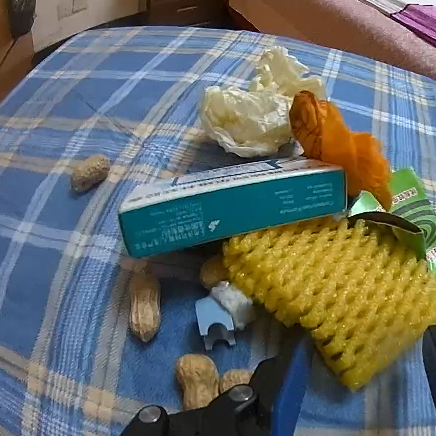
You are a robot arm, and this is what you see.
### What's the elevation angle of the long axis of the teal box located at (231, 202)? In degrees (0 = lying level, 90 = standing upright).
2°

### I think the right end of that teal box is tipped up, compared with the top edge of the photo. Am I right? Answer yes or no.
yes

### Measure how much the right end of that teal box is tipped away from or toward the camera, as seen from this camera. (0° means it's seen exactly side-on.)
5° away from the camera

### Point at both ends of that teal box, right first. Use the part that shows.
(345, 182) and (120, 229)

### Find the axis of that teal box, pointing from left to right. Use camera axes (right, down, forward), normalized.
(0.98, -0.20, 0.03)

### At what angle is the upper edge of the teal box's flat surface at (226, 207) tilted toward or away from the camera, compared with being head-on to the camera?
12° toward the camera

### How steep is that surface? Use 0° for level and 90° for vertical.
50°

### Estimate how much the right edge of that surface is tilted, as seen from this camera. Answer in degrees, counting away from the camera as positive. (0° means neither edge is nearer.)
6

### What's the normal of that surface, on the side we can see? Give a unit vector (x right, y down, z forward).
(0.09, 0.23, -0.97)

